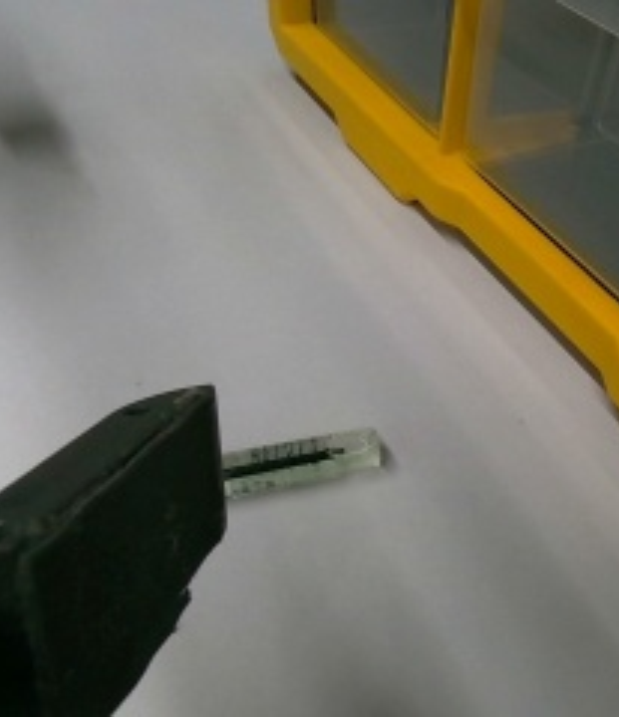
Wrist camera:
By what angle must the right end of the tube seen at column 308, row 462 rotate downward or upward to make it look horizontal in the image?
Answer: Turn it 11° down
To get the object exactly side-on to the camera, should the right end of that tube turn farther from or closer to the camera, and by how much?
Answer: Turn it 1° closer to the camera
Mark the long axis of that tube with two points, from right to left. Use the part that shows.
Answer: column 389, row 447 and column 222, row 478
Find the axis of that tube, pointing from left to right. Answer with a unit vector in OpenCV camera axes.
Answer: (0.99, -0.15, 0.03)
